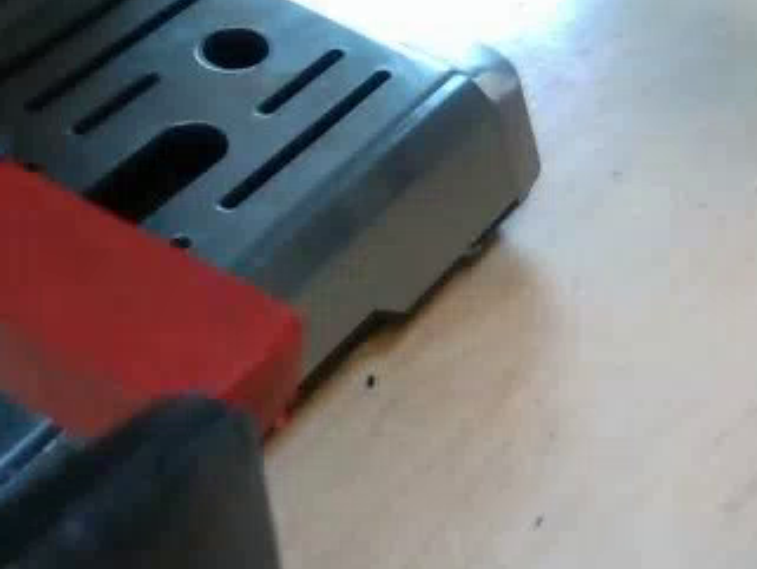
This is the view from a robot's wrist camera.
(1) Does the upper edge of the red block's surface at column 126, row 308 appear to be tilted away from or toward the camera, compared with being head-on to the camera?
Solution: Away
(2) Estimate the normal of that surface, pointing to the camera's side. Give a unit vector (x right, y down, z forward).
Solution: (-0.02, -0.64, -0.77)
